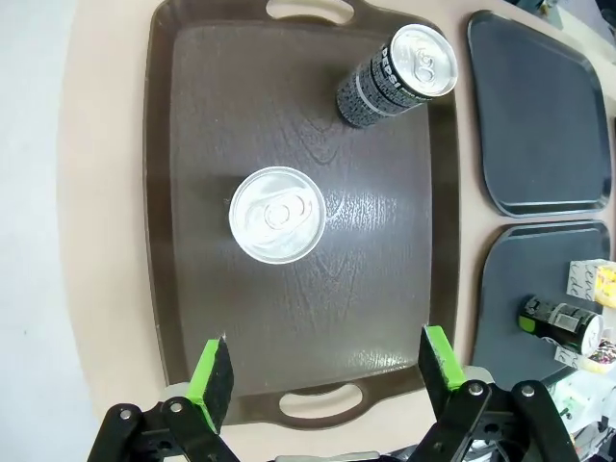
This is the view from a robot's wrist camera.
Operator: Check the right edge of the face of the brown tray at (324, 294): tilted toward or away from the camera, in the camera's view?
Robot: Away.
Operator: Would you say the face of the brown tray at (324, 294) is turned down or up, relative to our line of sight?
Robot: Down.
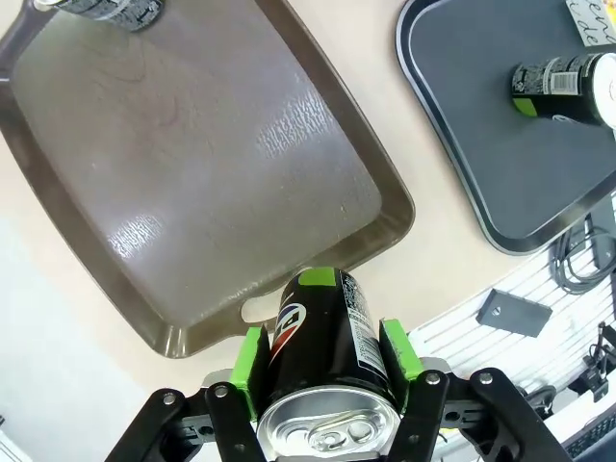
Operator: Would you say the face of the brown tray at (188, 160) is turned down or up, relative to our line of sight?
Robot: Down.
